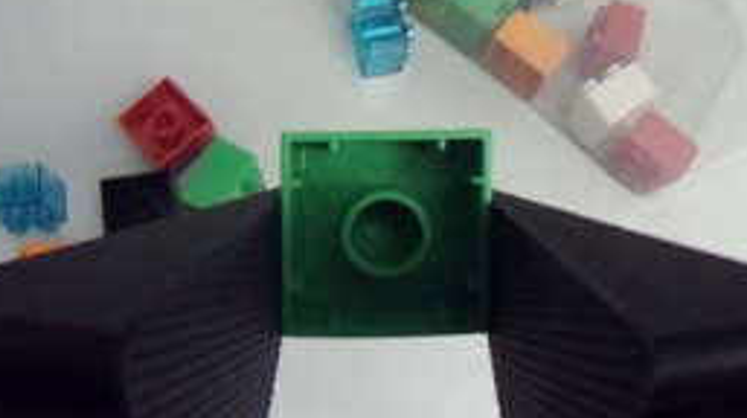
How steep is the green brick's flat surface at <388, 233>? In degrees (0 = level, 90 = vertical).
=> 20°.
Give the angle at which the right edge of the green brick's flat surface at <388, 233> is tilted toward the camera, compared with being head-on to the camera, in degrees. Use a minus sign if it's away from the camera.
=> -1
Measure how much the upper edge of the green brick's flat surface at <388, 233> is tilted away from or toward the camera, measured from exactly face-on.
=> 5° toward.
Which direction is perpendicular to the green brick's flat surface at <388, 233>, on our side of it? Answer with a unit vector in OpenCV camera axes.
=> (-0.01, 0.06, -1.00)
